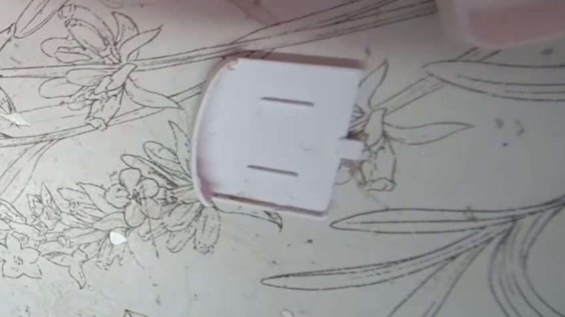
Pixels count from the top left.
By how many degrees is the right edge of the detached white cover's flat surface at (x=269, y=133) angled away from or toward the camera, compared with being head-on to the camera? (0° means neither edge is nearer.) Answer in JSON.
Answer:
{"direction": "away", "degrees": 14}
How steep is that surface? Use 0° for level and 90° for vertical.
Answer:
0°.
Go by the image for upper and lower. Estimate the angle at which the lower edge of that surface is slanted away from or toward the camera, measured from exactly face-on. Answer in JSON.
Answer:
{"direction": "away", "degrees": 18}
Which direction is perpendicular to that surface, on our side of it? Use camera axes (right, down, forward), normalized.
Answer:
x=0.24, y=0.34, z=-0.91
